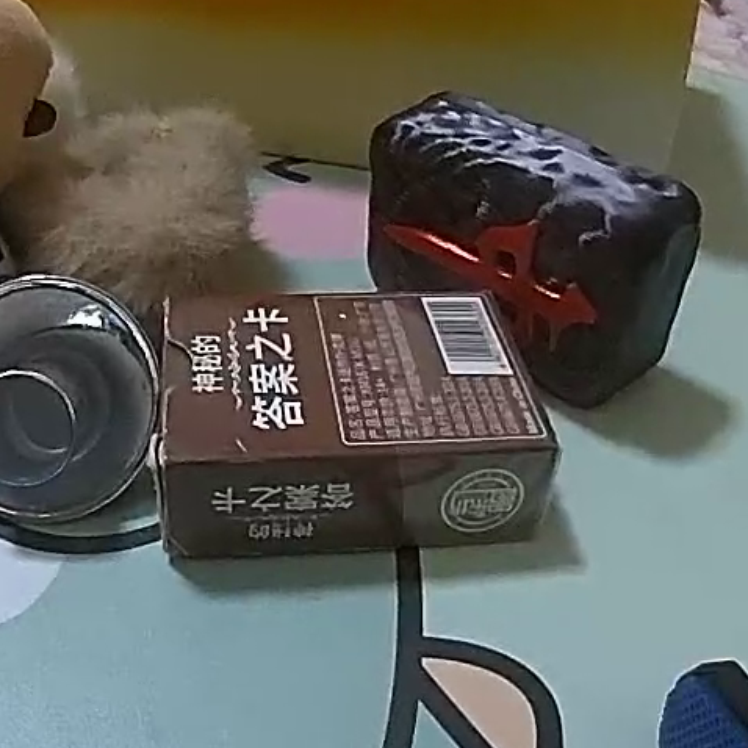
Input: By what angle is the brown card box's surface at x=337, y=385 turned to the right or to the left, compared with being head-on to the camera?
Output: 7° to the right
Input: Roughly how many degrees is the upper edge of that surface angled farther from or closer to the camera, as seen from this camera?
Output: 50° farther from the camera
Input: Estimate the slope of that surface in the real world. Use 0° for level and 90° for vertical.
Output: 3°
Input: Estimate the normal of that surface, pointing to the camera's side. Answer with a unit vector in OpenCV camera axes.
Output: (0.10, -0.77, -0.63)
